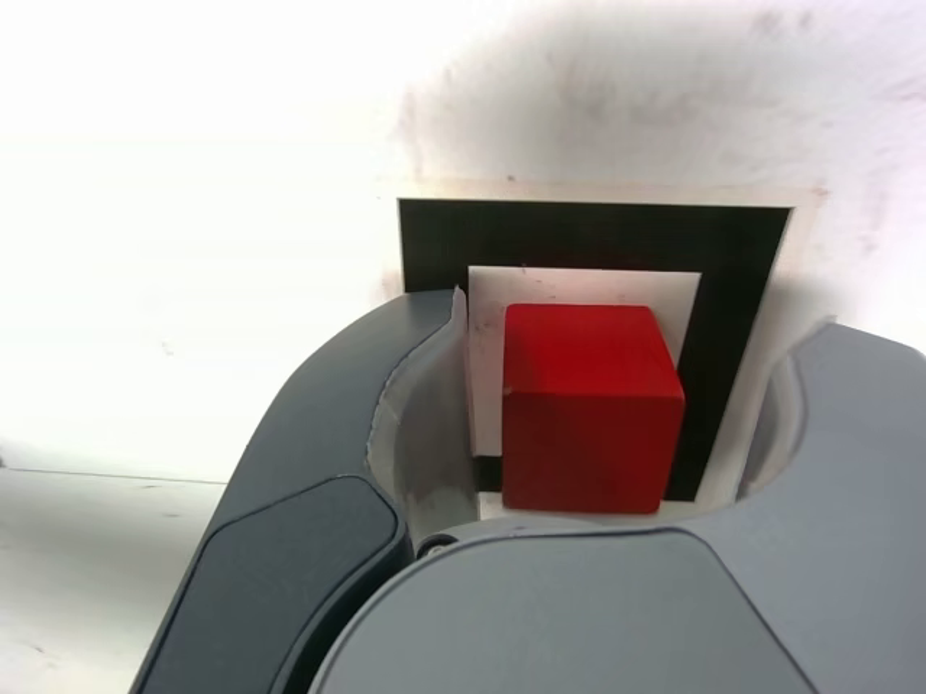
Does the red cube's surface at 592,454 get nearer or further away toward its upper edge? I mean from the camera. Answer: nearer
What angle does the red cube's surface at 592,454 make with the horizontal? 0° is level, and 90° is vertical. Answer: 7 degrees
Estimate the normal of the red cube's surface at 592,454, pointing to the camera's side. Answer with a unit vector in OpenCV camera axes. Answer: (-0.04, 0.45, -0.89)
